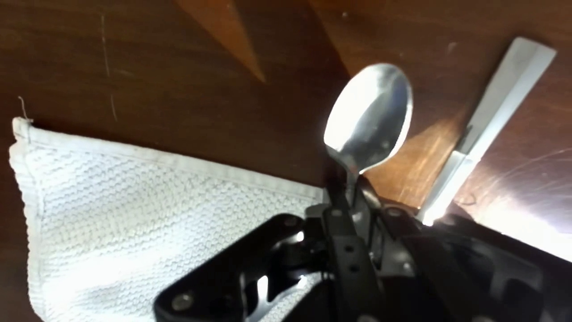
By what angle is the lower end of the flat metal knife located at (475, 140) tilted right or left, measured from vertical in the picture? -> 32 deg left
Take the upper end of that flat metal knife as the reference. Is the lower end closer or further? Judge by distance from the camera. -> further
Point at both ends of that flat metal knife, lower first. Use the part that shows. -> (423, 223) and (537, 41)
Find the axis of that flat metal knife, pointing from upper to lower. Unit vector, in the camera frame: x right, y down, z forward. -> x=-0.21, y=0.81, z=0.54
